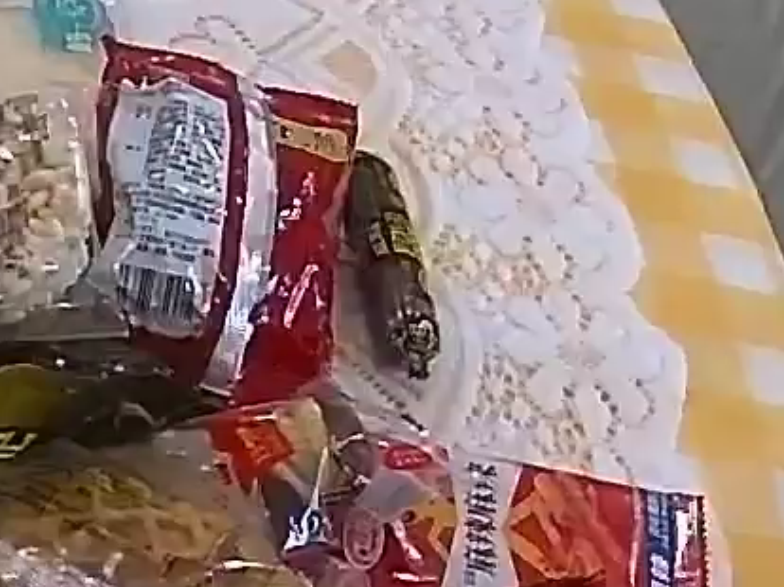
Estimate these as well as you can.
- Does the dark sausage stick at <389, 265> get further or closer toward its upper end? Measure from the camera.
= Further
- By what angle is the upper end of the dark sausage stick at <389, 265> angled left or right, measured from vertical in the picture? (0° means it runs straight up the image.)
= 11 degrees left
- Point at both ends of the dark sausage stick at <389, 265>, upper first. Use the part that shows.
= <365, 149> and <409, 383>
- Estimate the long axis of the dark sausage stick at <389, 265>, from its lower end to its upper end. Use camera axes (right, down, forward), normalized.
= (-0.14, -0.78, 0.61)
